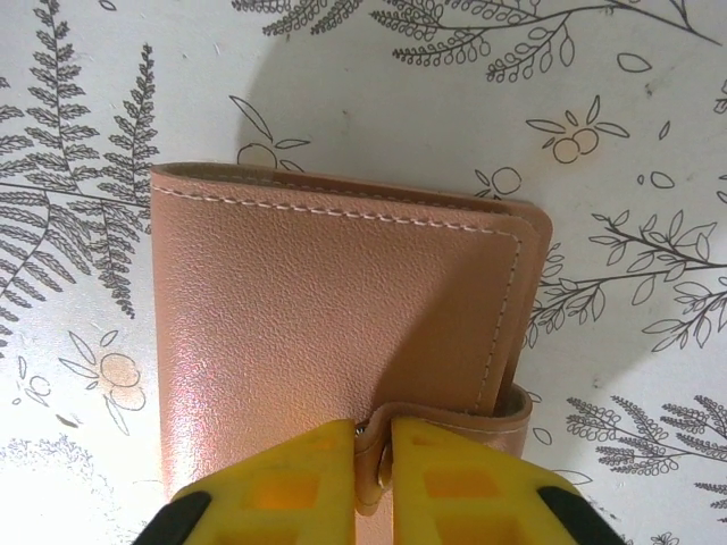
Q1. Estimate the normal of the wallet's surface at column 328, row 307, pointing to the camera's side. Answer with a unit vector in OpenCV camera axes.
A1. (-0.06, 0.32, -0.94)

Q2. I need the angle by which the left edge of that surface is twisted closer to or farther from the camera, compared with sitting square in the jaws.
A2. 4 deg farther from the camera

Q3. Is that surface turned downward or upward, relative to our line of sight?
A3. downward

